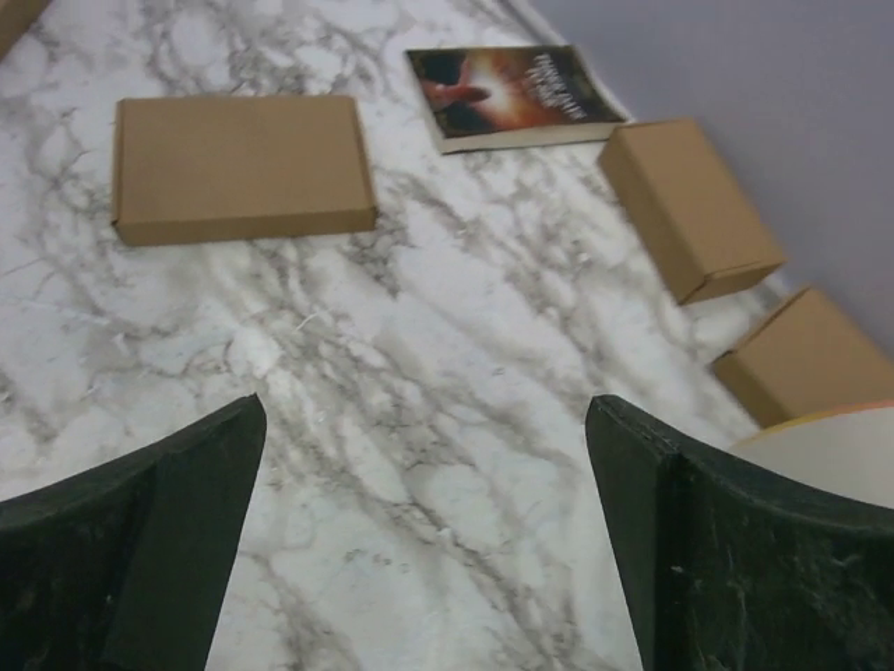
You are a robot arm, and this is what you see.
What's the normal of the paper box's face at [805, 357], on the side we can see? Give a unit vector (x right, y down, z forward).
x=0.17, y=-0.46, z=-0.87

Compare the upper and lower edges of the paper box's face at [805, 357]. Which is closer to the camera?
The lower edge

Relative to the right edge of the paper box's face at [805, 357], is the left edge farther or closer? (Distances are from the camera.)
Closer

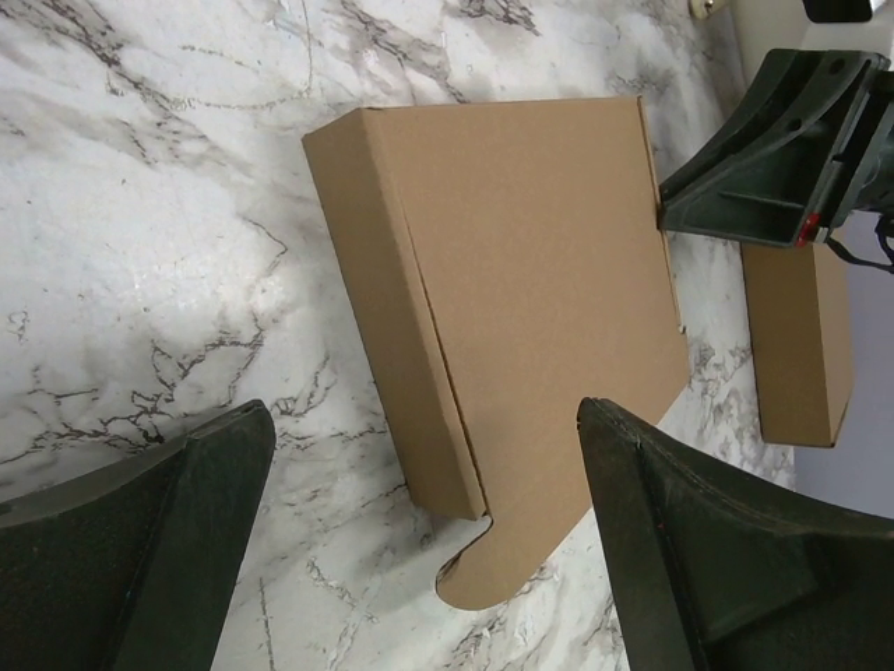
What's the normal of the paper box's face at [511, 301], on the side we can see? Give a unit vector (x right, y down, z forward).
x=0.73, y=-0.06, z=-0.68

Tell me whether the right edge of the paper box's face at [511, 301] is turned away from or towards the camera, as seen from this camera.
Away from the camera

